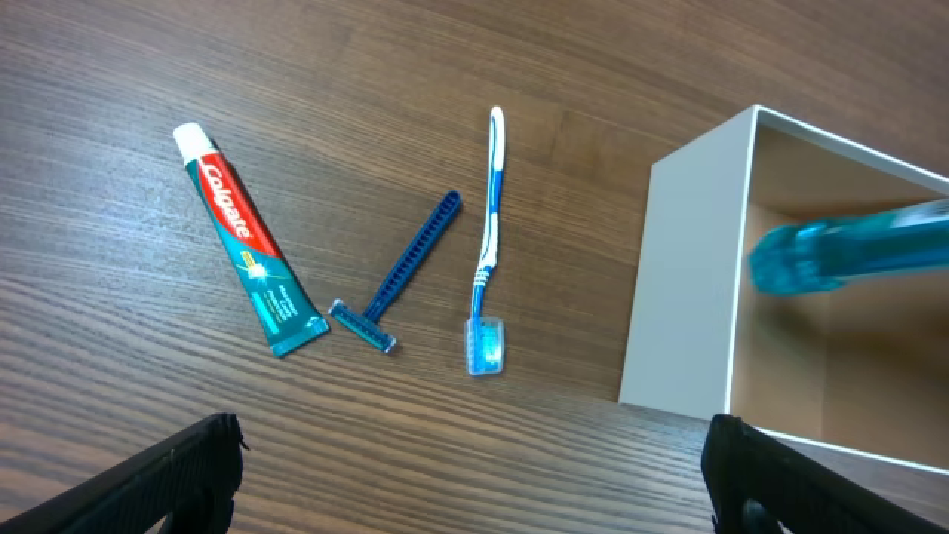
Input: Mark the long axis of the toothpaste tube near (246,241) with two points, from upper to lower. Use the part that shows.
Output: (184,124) and (302,345)
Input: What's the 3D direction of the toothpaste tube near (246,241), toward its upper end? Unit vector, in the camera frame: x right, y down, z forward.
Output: (-0.46, -0.89, -0.04)
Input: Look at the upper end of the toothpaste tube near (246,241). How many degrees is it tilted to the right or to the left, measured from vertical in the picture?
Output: 28 degrees to the left
